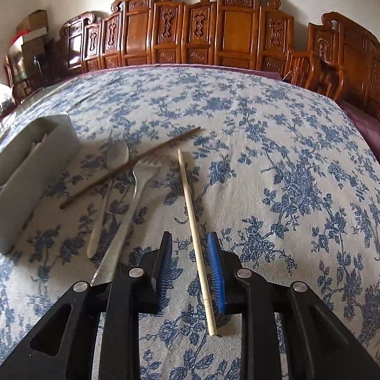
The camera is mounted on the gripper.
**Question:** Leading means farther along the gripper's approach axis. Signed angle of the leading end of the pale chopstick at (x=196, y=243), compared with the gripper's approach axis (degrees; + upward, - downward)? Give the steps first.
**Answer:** Ends: upper (x=179, y=149); lower (x=214, y=335)
Axis, lower to upper (right, down, forward): x=-0.15, y=-0.76, z=0.63
Fingers: x=0.00, y=-0.24, z=0.97
Result: 36

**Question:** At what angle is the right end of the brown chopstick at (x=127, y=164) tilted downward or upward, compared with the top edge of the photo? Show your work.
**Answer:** Ends: right (x=200, y=127); left (x=59, y=207)
Result: Up by 30 degrees.

